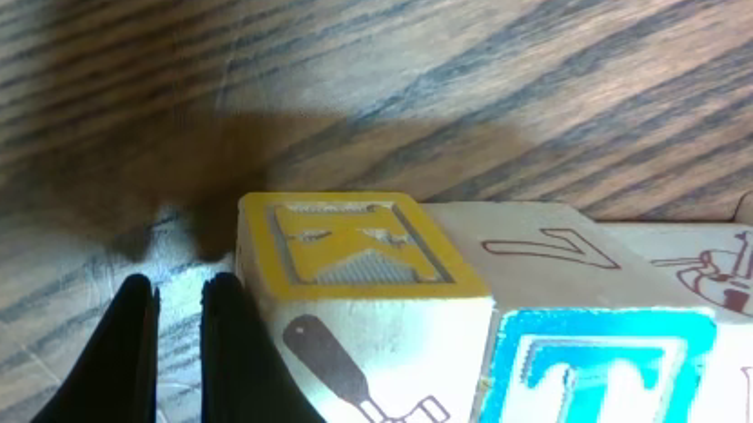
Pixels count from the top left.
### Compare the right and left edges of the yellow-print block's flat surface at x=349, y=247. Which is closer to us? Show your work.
Normal (right, down, forward): x=0.17, y=-0.83, z=-0.53
Result: the left edge

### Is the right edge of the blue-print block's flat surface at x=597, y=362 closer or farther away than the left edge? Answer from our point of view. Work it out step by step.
Normal (right, down, forward): x=0.32, y=0.44, z=-0.84
Result: farther away

